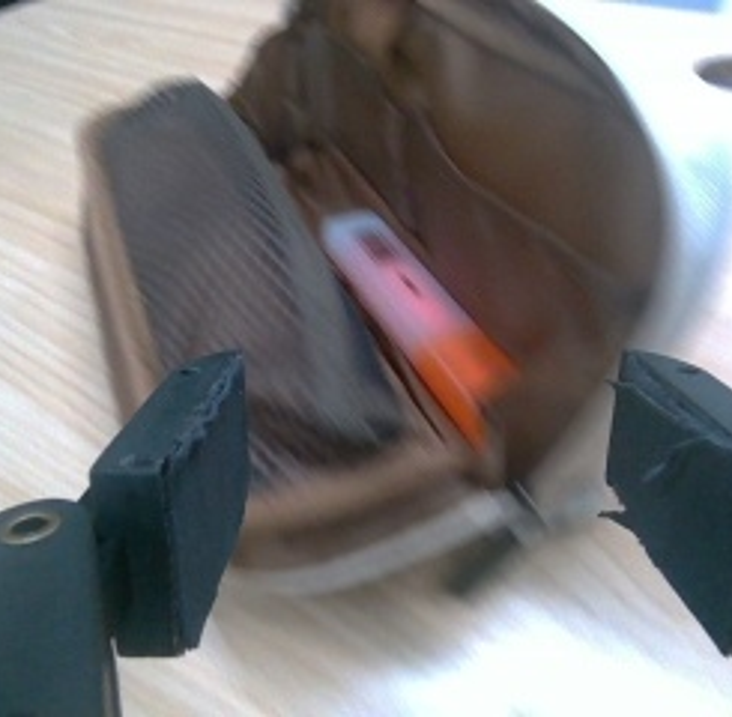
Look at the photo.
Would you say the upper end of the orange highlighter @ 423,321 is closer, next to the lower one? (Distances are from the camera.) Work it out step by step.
Ends: upper 340,209; lower 506,433
Axis, lower to upper (right, down, forward): [-0.38, -0.63, 0.68]
Result: Nope.
